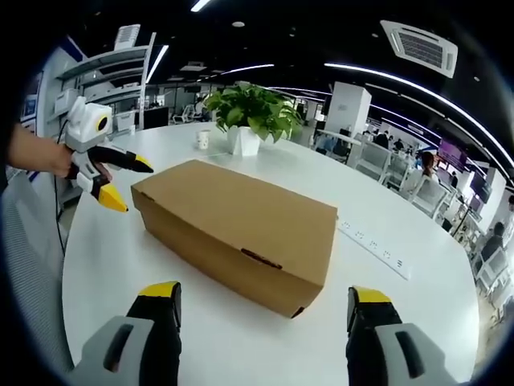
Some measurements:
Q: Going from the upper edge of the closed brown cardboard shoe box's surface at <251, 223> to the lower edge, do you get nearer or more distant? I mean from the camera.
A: Nearer.
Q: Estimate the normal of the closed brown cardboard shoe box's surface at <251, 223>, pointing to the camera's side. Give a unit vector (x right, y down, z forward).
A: [0.13, -0.87, -0.48]
